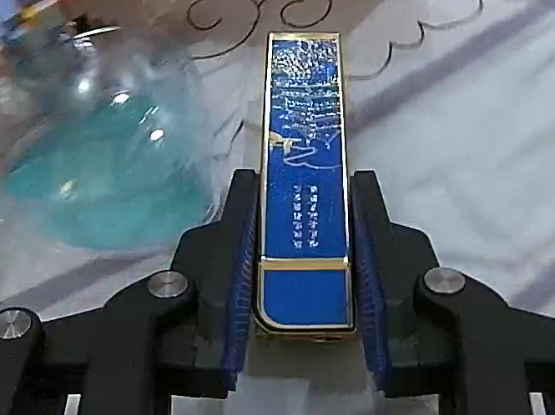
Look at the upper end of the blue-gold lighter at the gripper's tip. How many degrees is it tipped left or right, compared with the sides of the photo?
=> Right by 1 degree
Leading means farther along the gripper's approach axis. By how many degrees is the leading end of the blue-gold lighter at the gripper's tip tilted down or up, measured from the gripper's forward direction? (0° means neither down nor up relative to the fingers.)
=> Up by 32 degrees
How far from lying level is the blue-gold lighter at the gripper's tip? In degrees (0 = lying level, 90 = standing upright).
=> 3 degrees
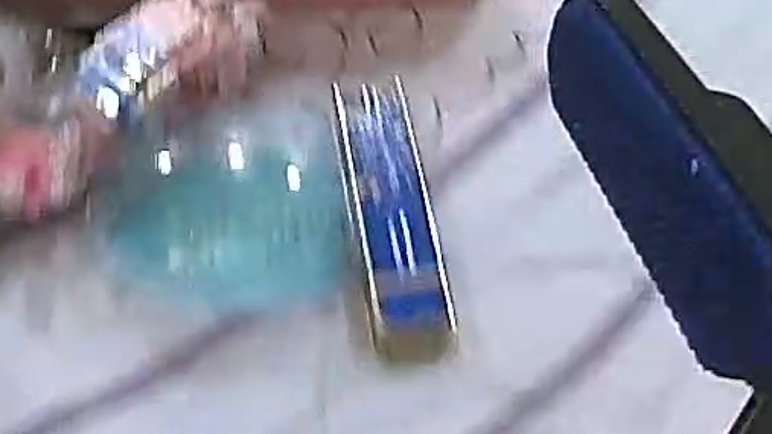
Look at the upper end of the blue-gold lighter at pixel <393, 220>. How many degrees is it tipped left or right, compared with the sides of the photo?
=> Left by 11 degrees
